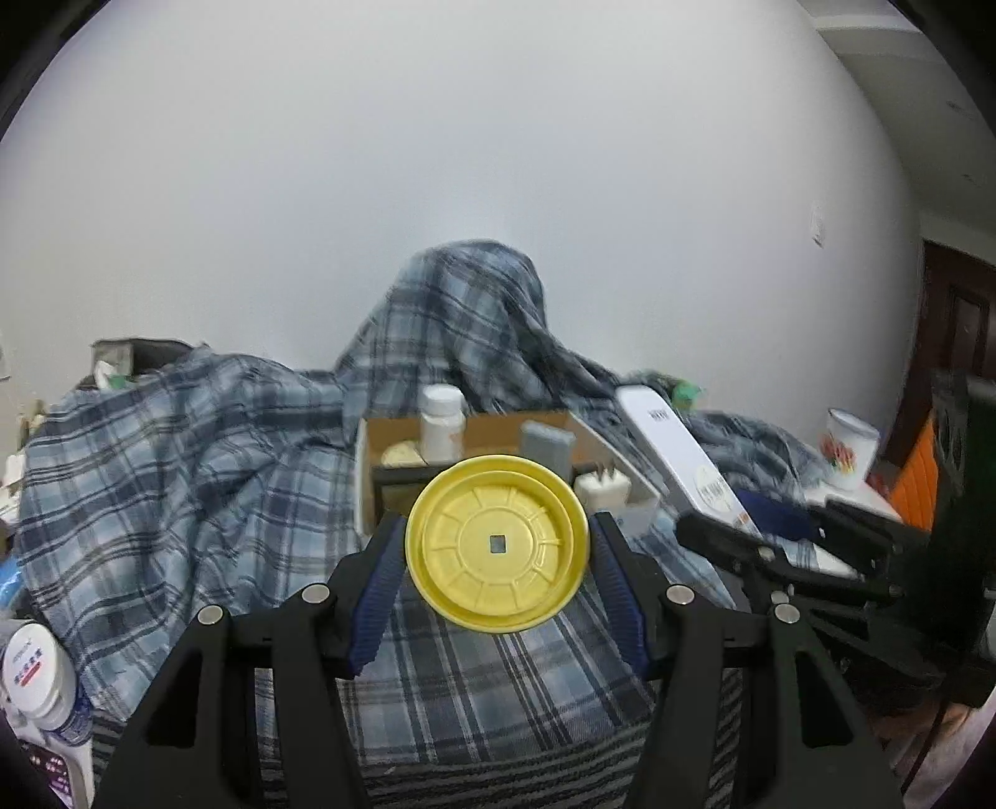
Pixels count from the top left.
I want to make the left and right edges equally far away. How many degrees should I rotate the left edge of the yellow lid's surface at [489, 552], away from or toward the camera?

Turn it 2° away from the camera

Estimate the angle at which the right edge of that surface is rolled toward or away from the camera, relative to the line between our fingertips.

3° away from the camera

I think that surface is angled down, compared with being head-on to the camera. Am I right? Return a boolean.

False

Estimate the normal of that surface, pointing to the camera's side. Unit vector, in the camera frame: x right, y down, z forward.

[0.06, -0.61, -0.79]

